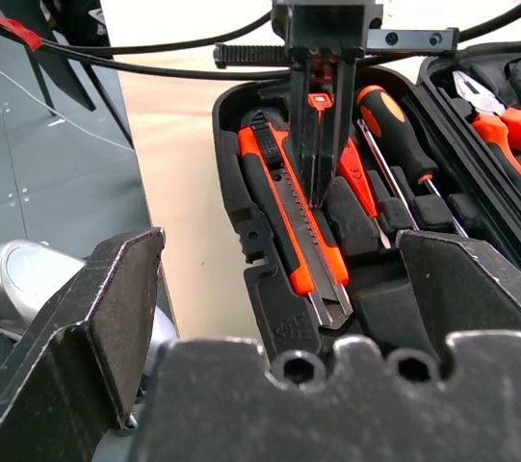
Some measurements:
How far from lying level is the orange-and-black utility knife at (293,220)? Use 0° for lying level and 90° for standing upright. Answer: 1 degree
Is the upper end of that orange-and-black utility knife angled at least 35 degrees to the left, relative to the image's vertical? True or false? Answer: False
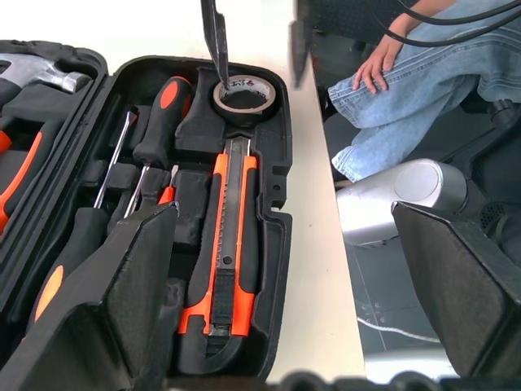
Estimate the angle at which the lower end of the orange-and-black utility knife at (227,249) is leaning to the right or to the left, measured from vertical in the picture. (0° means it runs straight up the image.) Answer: To the left by 7 degrees
